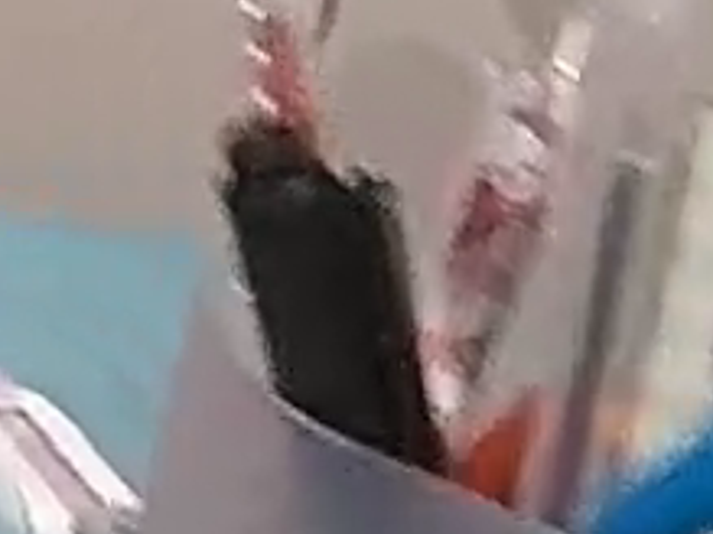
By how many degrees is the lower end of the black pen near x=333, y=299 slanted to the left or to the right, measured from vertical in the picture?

To the right by 22°.

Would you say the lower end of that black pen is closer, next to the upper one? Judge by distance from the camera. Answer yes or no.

No.

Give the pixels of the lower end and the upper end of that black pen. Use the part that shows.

x=405, y=481 and x=255, y=119

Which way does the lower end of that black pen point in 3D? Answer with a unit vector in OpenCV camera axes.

(0.31, 0.78, 0.54)

